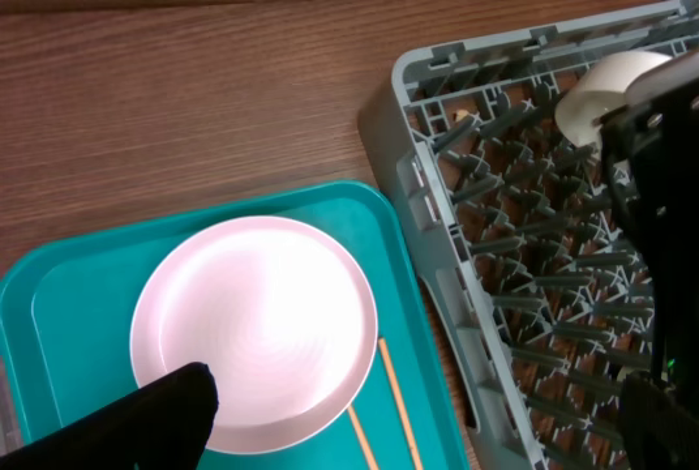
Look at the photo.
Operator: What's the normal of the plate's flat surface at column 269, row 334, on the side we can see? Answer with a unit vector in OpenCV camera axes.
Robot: x=0.15, y=-0.13, z=-0.98
